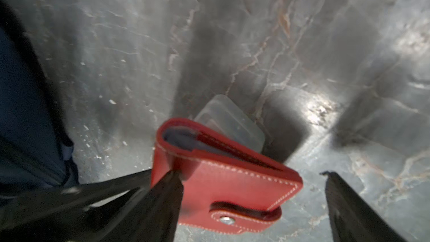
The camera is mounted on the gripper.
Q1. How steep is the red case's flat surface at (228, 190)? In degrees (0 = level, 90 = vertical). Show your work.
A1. Normal (right, down, forward): x=-0.21, y=0.74, z=-0.64
Up: x=-0.51, y=0.61, z=-0.61
Result: 19°.

